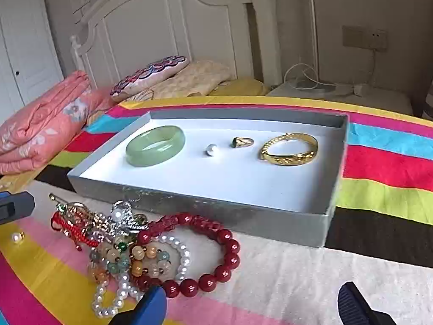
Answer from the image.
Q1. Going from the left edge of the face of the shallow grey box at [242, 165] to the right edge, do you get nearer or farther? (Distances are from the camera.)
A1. nearer

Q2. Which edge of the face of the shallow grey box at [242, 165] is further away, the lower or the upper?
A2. the upper edge

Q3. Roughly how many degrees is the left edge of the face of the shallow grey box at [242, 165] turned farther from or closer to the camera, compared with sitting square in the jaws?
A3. 7° farther from the camera

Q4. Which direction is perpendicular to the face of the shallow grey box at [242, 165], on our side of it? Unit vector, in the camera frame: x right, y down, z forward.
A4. (-0.21, -0.83, -0.52)

